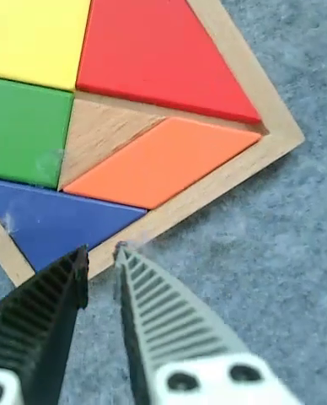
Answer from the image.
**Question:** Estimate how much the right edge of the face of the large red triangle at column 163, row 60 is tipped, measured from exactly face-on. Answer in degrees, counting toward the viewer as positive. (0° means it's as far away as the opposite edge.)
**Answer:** -9

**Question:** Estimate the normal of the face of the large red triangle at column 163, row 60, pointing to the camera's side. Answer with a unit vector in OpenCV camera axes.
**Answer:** (0.16, 0.07, -0.98)

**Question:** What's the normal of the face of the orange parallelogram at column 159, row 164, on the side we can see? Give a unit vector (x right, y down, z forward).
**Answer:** (0.15, 0.11, -0.98)

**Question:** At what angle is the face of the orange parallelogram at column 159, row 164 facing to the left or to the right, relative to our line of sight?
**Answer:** 8° right

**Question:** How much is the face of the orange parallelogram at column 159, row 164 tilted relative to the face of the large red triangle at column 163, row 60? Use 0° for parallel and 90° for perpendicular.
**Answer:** 2°

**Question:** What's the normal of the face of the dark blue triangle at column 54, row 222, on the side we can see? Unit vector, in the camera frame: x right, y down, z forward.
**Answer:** (0.16, 0.16, -0.97)

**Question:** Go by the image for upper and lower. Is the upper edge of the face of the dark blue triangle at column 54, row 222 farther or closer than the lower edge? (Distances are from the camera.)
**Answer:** Closer

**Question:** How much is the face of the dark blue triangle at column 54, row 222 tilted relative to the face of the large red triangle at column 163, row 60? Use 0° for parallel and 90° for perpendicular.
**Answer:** 5°

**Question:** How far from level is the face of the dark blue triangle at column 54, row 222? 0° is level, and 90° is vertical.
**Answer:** 4°

